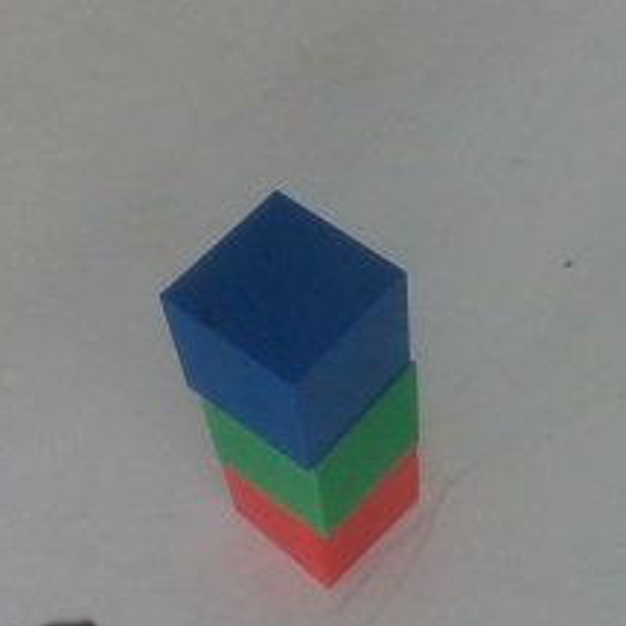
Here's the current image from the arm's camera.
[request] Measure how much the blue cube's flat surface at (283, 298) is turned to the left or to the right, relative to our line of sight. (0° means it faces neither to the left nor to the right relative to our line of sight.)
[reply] 8° to the left
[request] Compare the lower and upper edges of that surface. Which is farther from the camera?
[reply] the upper edge
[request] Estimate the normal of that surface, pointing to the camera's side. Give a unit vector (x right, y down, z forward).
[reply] [-0.10, -0.52, -0.85]
